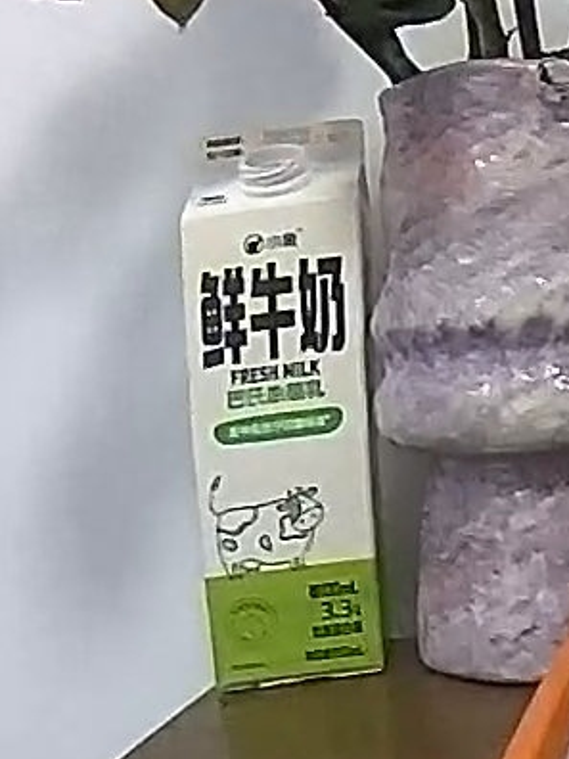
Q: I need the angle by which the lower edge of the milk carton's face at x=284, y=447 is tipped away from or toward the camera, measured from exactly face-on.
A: away by 5°
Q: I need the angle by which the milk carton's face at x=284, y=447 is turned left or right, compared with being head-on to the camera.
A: left by 8°
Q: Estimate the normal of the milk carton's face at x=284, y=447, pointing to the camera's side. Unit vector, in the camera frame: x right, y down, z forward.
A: (-0.14, 0.03, -0.99)
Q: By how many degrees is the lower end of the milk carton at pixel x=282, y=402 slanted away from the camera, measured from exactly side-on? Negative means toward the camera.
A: 2
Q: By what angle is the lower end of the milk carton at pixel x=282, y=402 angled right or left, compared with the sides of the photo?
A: right by 2°
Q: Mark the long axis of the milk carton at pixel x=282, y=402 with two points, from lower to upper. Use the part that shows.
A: x=298, y=679 and x=281, y=126
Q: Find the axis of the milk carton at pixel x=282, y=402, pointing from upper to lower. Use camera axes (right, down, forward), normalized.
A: (0.07, 1.00, 0.02)
